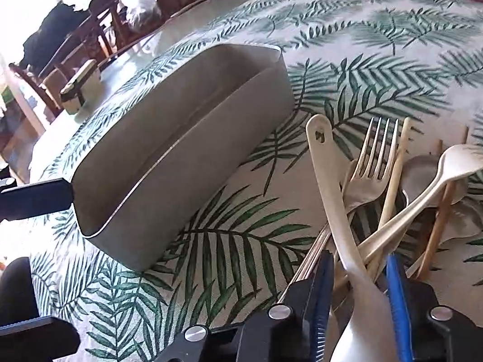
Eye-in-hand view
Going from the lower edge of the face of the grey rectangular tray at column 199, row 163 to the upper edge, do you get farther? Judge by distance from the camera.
no
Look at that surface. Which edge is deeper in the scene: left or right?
right
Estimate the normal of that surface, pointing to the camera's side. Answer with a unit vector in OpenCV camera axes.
[0.63, 0.38, -0.68]
